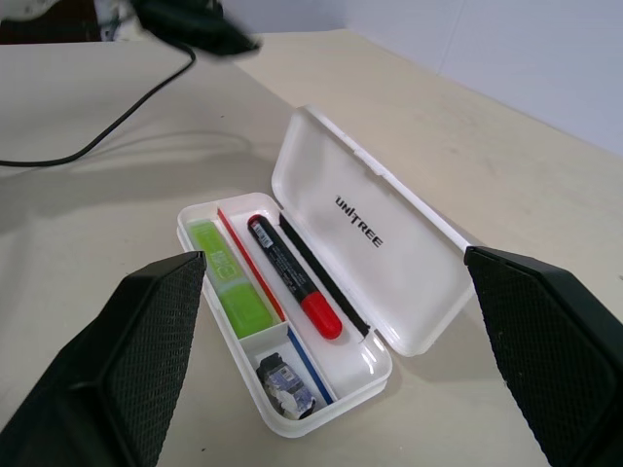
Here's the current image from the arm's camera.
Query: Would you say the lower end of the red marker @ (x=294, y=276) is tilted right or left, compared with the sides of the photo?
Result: Right.
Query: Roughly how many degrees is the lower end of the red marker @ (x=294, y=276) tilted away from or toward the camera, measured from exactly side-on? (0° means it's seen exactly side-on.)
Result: 34 deg toward the camera.
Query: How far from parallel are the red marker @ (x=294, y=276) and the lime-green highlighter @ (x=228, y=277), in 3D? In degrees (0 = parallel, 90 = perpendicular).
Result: 1 deg.
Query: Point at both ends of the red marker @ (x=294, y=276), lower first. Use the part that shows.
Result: (x=336, y=337) and (x=253, y=216)
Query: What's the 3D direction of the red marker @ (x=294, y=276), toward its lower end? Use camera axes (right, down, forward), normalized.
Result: (0.50, 0.63, -0.59)
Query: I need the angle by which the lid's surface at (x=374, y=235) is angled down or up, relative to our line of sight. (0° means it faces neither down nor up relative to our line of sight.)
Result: 10 deg down.
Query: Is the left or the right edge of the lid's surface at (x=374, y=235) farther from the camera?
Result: The left edge.
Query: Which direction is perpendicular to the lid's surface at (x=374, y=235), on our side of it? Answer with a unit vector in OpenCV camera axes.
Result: (-0.82, 0.11, -0.56)
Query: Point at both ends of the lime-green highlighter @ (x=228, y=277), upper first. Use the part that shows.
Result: (x=198, y=220) and (x=257, y=333)
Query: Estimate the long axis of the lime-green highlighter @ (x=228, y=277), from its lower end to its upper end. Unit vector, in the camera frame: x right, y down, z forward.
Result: (-0.49, -0.62, 0.61)
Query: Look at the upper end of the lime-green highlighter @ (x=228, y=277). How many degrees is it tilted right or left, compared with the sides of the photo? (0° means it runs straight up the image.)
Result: 28 deg left.
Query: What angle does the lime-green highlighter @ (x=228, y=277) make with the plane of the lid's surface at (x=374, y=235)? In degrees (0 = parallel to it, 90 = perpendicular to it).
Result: 1 deg.
